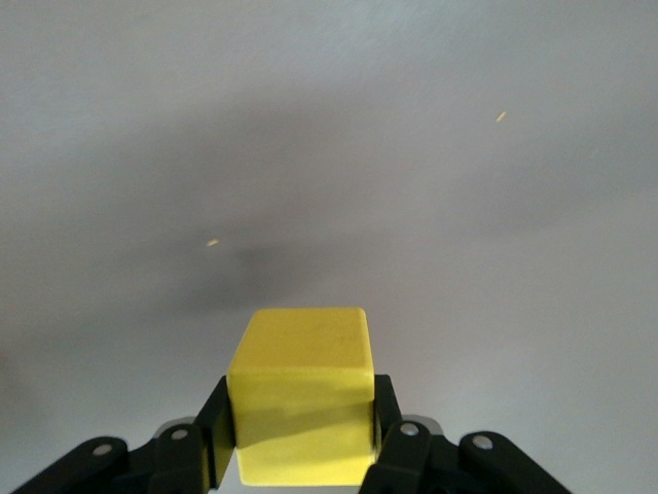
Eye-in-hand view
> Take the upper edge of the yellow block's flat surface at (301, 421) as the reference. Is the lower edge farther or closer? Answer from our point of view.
farther
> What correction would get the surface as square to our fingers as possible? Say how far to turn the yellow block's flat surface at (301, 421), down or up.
turn it 8° up
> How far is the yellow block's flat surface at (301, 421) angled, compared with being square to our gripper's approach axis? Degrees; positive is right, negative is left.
-2
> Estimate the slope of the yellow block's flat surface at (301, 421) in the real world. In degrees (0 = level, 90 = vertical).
11°
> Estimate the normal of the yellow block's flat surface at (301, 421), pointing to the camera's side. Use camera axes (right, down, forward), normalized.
[-0.03, 0.25, -0.97]
